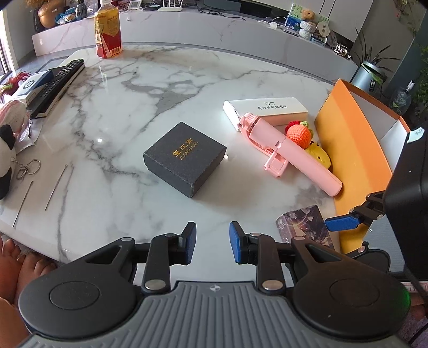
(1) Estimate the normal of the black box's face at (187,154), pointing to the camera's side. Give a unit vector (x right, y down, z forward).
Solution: [0.16, -0.56, -0.82]
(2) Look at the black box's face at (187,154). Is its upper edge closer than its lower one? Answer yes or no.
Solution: no
